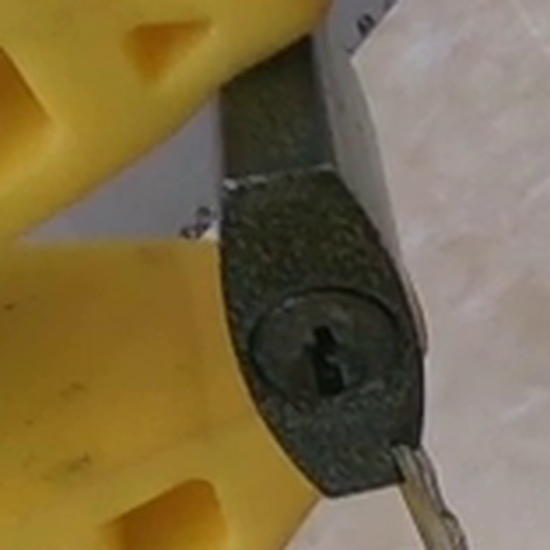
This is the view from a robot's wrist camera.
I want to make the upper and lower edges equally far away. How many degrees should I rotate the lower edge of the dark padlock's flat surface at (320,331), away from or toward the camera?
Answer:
turn it 36 deg toward the camera
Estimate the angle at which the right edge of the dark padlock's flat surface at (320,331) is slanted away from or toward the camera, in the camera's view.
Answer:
2 deg away from the camera
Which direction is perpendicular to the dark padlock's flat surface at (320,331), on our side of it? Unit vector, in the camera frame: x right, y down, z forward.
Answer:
x=0.00, y=0.56, z=-0.83
